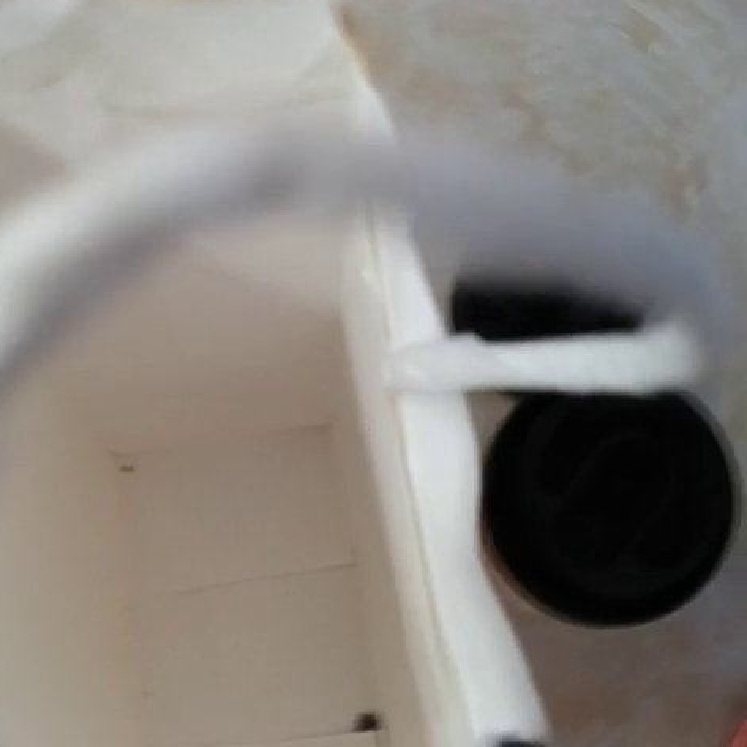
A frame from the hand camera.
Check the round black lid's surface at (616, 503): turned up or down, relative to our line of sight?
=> Up
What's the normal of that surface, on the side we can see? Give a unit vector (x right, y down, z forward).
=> (0.06, -0.37, -0.93)
